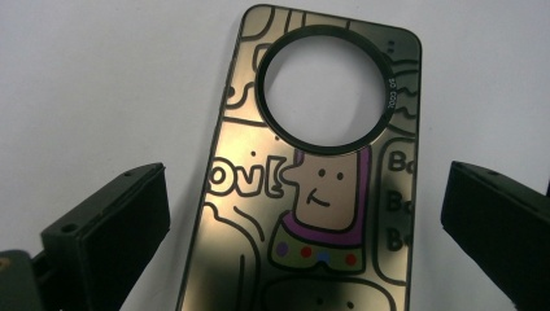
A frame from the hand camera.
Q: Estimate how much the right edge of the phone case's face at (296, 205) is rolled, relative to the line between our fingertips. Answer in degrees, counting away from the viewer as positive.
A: 1
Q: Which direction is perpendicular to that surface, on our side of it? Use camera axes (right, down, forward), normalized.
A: (0.02, -0.21, -0.98)
